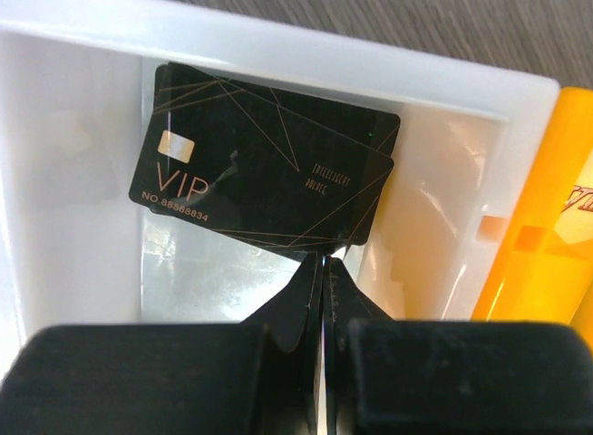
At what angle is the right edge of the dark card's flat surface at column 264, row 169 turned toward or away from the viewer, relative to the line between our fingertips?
away by 2 degrees

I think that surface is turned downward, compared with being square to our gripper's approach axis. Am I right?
no

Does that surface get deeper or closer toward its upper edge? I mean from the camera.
closer

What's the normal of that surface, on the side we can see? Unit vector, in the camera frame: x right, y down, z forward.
(-0.03, 0.32, -0.95)

